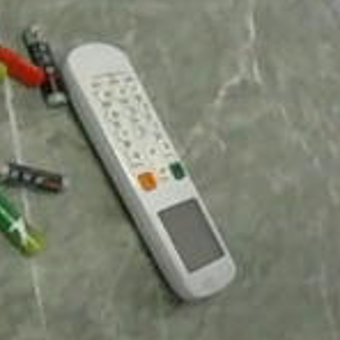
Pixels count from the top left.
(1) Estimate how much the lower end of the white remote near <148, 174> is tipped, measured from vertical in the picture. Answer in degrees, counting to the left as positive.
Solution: -27
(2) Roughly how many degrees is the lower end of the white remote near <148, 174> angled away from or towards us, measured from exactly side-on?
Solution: 3° towards us
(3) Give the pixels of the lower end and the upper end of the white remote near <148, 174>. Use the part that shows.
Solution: <210, 294> and <82, 45>
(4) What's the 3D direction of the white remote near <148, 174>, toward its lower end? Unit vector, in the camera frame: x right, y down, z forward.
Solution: (0.43, 0.90, -0.05)
